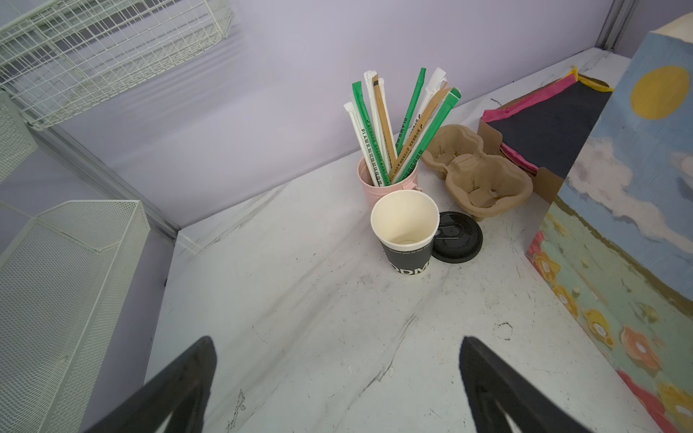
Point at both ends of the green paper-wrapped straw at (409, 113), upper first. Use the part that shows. (425, 68) and (396, 153)
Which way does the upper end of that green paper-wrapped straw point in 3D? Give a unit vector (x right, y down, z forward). [0.21, -0.77, -0.60]
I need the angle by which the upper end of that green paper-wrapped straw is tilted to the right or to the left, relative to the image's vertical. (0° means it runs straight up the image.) 19 deg to the right.
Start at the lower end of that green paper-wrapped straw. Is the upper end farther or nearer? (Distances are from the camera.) Nearer.
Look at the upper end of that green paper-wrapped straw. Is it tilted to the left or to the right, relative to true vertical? To the right.
